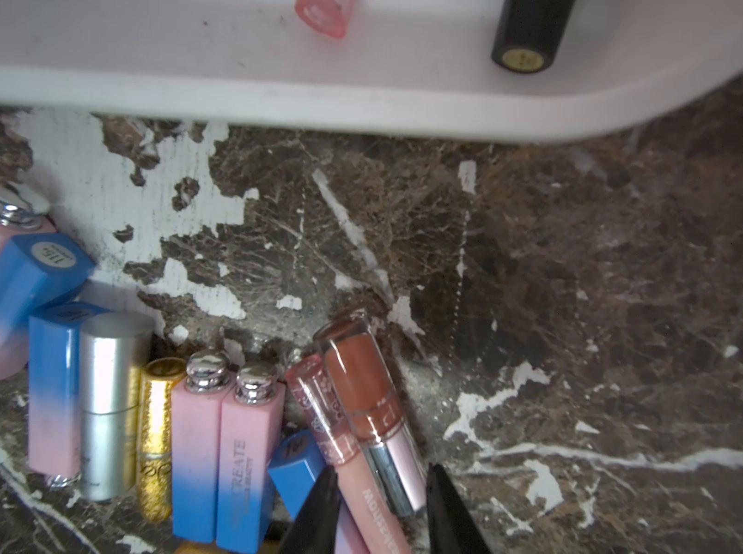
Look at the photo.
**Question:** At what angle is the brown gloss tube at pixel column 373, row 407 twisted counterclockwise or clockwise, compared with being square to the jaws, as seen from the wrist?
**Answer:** 23° counterclockwise

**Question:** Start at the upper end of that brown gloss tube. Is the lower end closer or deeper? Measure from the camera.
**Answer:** Deeper

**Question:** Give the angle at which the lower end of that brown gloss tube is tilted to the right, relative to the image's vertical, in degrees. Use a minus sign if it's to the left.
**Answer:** 21

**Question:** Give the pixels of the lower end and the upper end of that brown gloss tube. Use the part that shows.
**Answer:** column 414, row 512 and column 339, row 319

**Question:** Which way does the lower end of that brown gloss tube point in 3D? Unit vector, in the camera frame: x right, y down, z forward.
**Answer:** x=0.37, y=0.93, z=0.09

